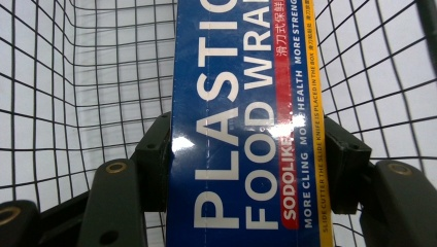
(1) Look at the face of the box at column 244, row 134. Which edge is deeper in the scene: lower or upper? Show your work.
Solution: Normal (right, down, forward): [-0.01, -0.21, -0.98]
Result: upper
